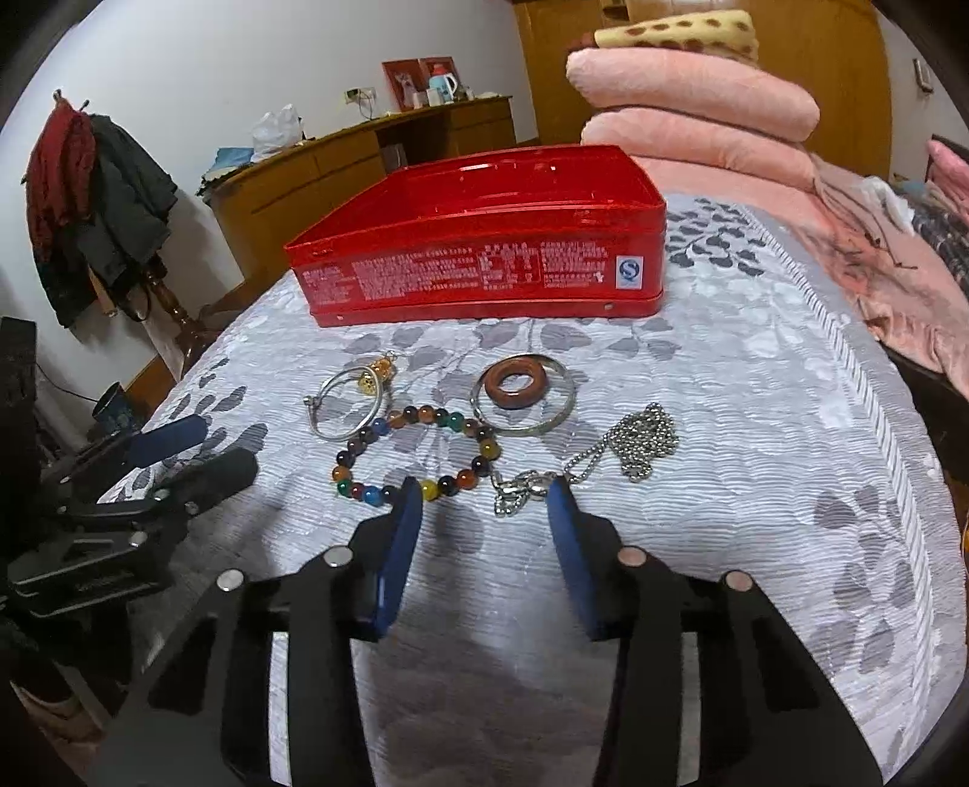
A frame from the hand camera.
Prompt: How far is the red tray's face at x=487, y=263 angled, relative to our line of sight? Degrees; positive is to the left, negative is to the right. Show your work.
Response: Normal (right, down, forward): [-0.20, 0.71, -0.68]
Result: 13

